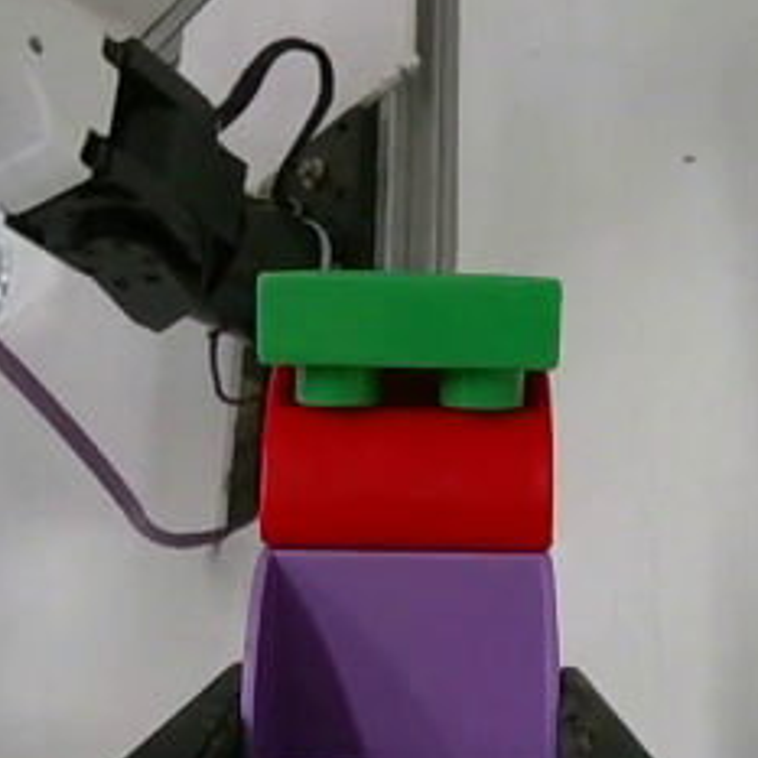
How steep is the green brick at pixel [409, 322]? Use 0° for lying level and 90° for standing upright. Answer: 48 deg.
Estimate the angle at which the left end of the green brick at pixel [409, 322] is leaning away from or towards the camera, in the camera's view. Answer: 2 deg away.
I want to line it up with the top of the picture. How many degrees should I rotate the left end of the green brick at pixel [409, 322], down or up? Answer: Turn it 2 deg down.
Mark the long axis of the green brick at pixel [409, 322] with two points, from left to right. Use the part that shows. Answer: [258, 317] and [559, 327]
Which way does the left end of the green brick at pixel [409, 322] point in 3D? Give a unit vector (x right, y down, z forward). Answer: [-1.00, -0.03, 0.06]
